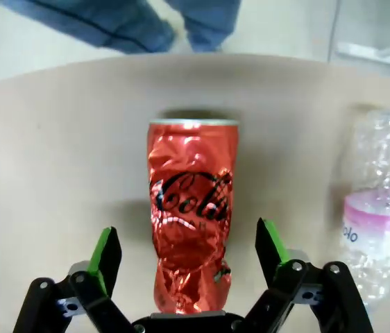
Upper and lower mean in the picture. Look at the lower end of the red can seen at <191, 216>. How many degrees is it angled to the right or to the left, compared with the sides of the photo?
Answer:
1° to the left
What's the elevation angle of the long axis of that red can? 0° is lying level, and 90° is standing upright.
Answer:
1°
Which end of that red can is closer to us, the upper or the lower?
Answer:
The upper end
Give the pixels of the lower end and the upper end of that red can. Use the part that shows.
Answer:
<189, 313> and <191, 118>
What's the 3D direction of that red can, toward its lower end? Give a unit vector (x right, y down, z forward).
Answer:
(-0.01, 0.98, 0.20)
